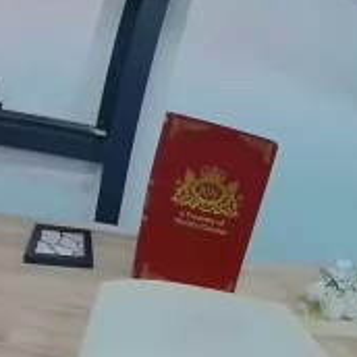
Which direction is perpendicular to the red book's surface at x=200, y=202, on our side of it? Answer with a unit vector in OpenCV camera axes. [-0.09, 0.10, -0.99]
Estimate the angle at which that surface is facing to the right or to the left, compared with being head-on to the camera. left by 1 degree
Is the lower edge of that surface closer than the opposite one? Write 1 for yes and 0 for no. 0
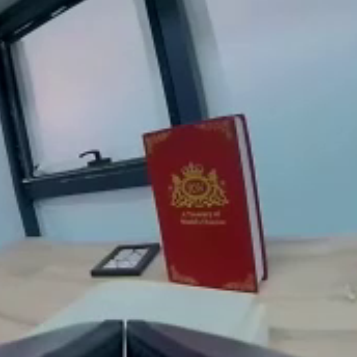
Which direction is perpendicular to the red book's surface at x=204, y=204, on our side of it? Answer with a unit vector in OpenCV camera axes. [-0.56, 0.19, -0.81]
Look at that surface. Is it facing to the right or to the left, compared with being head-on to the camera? left
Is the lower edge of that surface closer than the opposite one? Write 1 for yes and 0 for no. 0
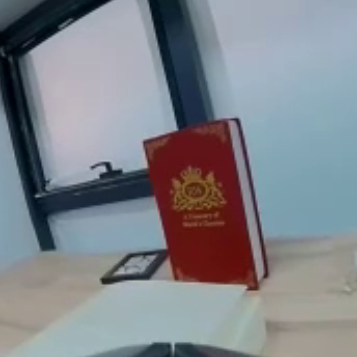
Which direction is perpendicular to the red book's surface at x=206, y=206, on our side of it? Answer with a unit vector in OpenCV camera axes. [-0.59, 0.18, -0.78]
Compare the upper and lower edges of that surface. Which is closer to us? upper
